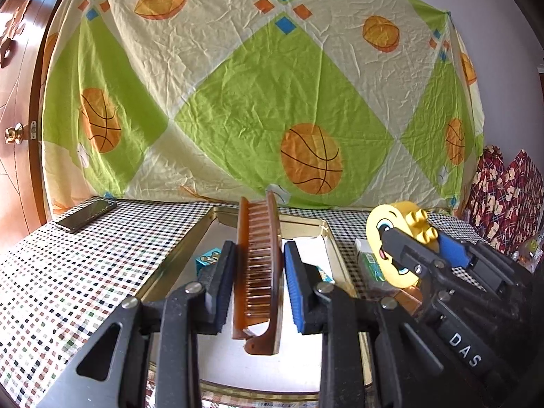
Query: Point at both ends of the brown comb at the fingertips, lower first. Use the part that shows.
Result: (255, 355) and (260, 191)
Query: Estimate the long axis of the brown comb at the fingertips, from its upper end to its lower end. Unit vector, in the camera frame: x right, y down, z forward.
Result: [0.00, 0.84, -0.54]
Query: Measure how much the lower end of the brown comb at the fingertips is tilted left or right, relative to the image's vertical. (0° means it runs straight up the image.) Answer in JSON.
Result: {"direction": "left", "degrees": 2}
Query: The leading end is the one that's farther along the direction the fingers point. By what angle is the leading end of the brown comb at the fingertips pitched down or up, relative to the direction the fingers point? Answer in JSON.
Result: {"direction": "up", "degrees": 39}
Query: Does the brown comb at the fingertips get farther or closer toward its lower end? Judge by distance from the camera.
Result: closer
